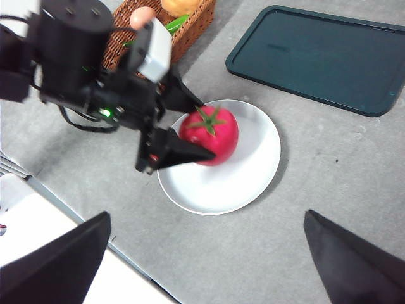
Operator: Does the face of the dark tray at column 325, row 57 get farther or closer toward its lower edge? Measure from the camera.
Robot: closer
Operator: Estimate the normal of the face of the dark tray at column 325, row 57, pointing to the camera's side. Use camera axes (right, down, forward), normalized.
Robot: [-0.32, -0.45, -0.83]
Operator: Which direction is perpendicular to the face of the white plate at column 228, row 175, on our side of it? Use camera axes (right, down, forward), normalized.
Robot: [-0.32, -0.45, -0.83]
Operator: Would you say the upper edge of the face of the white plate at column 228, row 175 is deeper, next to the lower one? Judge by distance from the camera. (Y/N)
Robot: Y
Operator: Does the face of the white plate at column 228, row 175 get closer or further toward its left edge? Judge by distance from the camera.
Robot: further
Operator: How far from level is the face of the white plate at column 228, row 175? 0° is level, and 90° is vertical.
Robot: 1°
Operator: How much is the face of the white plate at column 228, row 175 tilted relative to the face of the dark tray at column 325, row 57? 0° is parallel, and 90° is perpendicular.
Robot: 0°
